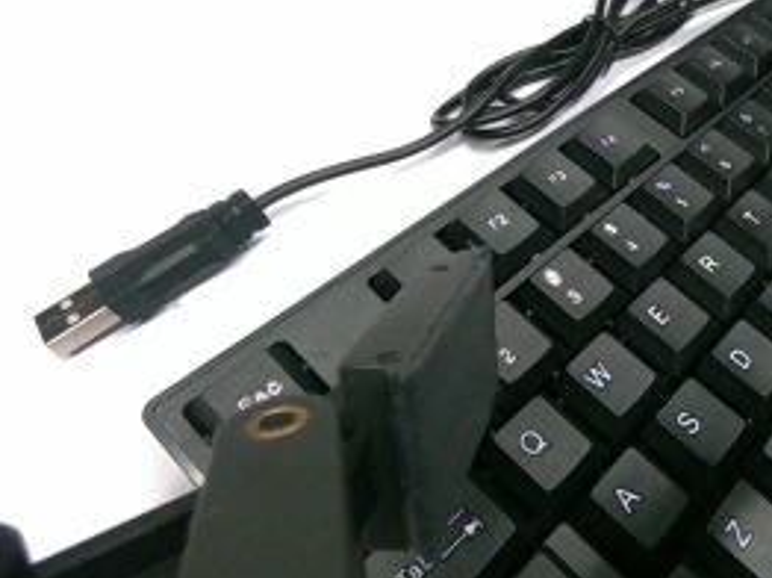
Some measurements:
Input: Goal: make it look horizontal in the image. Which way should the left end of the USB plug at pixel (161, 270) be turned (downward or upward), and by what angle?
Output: turn it upward by 31°
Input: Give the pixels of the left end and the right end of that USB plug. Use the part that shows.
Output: (43, 341) and (260, 209)
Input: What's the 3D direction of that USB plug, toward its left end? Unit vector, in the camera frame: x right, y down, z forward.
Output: [-0.77, 0.61, -0.17]
